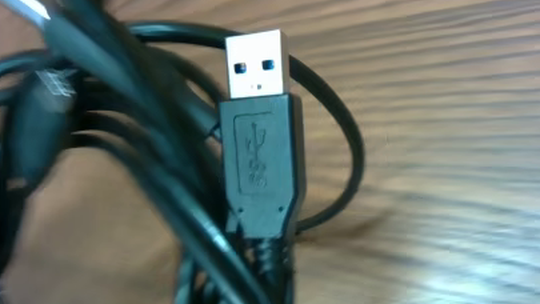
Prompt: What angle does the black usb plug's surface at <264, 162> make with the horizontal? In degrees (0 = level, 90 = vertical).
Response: 18 degrees.

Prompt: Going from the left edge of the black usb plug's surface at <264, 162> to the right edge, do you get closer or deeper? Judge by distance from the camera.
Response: Closer.

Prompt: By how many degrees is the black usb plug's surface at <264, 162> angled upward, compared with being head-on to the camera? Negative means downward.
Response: 7

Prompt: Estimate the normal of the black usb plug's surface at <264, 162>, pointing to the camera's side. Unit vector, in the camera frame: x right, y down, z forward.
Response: [-0.30, -0.13, -0.94]

